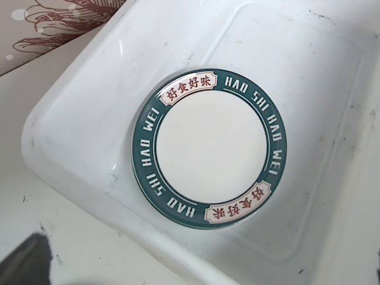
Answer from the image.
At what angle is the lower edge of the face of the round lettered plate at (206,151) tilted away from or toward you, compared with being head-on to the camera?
Toward me by 20 deg
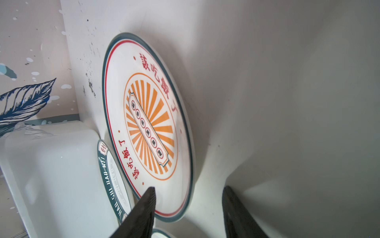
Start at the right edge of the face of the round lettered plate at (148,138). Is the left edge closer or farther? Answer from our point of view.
Farther
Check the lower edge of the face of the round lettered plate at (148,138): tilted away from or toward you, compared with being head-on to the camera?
Away from me
